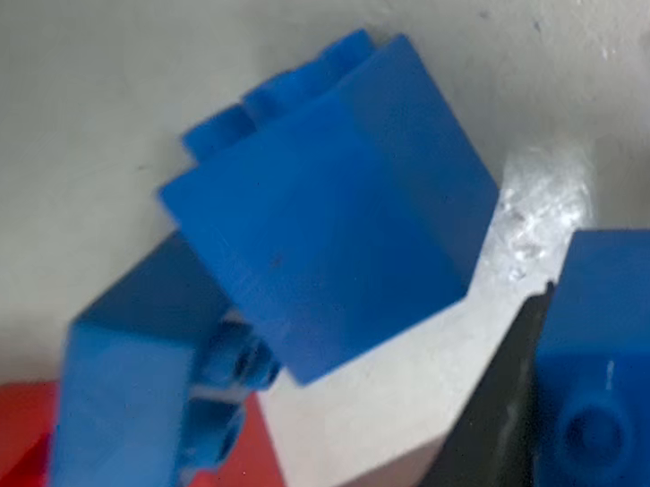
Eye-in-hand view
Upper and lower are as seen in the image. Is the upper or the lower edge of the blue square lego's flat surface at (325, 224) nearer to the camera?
the upper edge
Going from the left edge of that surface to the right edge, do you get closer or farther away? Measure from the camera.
closer
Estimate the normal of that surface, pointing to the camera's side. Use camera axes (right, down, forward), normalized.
(-0.37, 0.50, -0.78)
